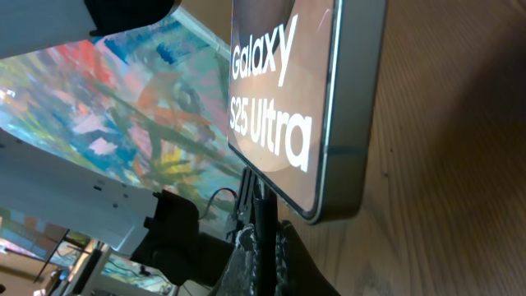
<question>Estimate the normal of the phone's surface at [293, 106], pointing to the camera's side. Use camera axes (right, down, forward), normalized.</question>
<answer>[-0.95, -0.02, -0.32]</answer>
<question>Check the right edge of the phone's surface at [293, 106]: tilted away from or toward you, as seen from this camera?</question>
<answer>toward me</answer>
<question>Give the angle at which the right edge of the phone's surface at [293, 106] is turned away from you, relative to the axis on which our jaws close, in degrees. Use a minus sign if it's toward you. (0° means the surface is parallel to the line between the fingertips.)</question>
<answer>-72</answer>
